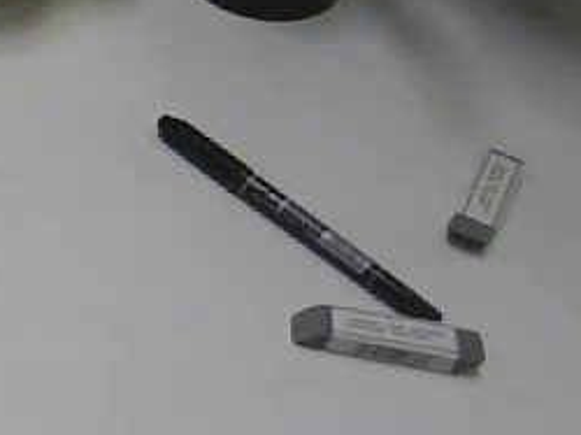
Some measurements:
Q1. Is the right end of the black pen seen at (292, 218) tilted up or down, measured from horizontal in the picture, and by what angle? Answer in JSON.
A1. {"direction": "down", "degrees": 36}

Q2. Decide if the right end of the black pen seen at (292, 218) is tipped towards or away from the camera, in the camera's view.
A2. towards

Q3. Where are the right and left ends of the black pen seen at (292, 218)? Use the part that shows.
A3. (436, 323) and (158, 120)

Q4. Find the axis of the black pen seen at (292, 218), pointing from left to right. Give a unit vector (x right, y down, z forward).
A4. x=0.75, y=0.60, z=-0.27

